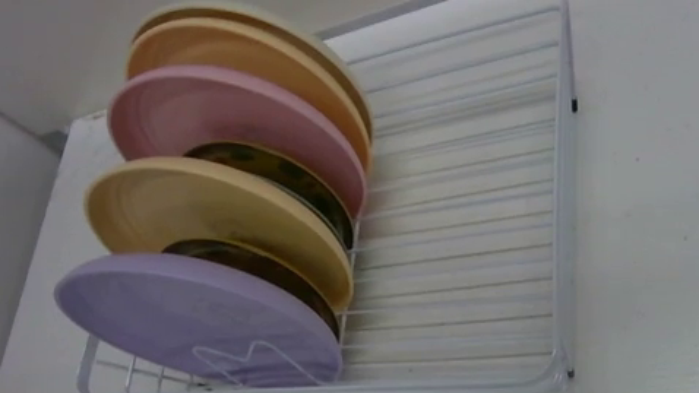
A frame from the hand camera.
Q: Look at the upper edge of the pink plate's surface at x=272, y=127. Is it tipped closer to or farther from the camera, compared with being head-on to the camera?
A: closer to the camera
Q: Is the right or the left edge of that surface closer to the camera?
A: the right edge
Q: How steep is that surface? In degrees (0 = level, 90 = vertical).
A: 80°
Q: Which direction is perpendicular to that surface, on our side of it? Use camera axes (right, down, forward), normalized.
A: [-0.28, 0.76, -0.59]
